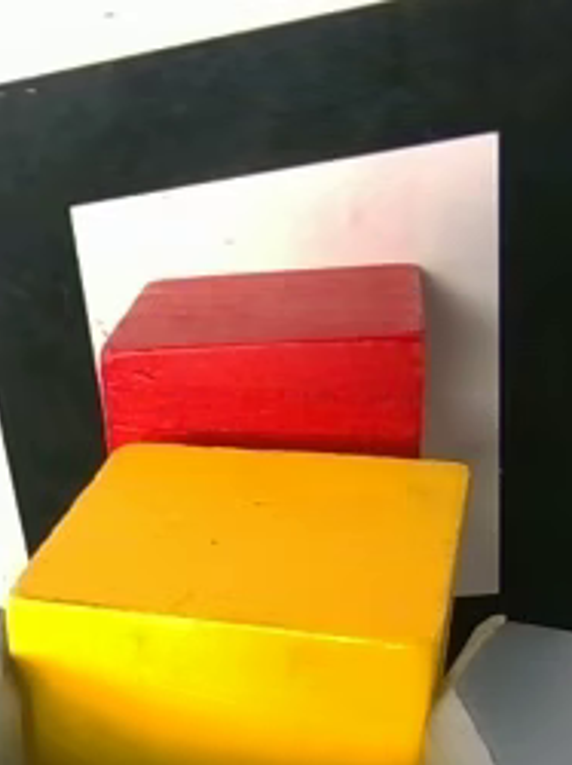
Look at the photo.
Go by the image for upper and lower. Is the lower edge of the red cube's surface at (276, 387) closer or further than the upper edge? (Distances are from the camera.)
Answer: Further.
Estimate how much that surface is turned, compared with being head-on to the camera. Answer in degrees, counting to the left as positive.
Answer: 5
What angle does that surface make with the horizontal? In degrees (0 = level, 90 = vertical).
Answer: 4°.
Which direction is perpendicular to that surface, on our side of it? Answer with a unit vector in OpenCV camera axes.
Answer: (-0.08, 0.21, -0.97)
